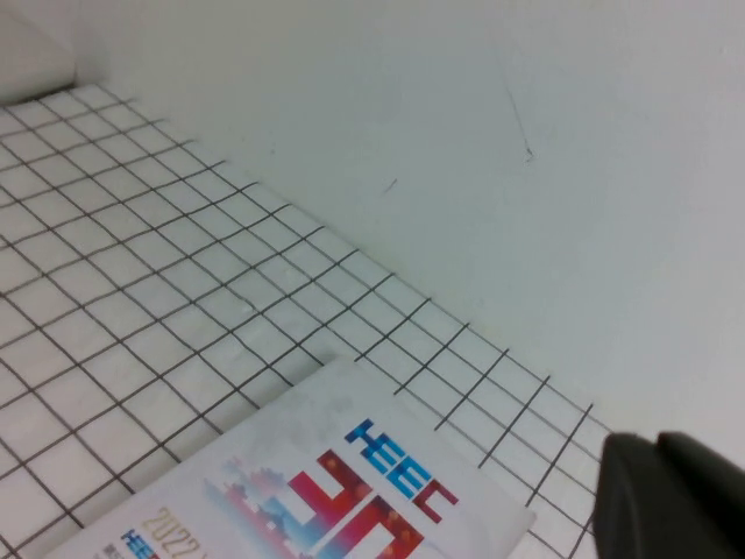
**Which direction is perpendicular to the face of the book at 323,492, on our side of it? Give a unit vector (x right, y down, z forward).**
[0.29, -0.74, -0.61]

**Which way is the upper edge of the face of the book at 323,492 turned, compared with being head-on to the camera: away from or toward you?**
Away

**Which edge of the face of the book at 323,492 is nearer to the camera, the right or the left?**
Left

